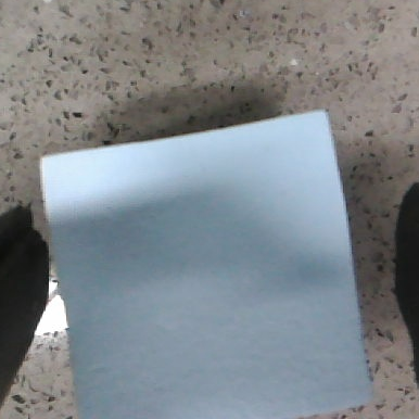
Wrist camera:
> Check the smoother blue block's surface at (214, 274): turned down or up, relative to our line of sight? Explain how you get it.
Normal (right, down, forward): [0.01, 0.11, -0.99]
Result: Down.
